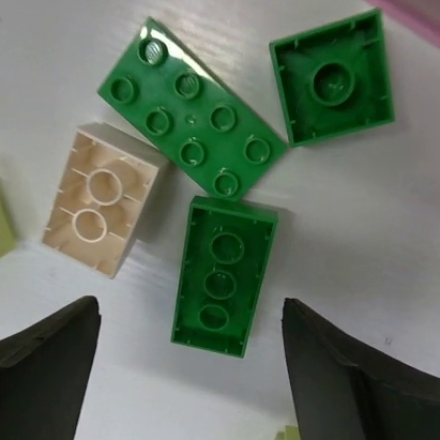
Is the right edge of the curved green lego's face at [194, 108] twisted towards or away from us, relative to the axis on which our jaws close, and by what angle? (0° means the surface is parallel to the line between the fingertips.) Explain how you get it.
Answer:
Normal (right, down, forward): x=-0.12, y=0.26, z=-0.96
Line between the fingertips: x=1.00, y=0.00, z=0.03
Result: 8 degrees towards
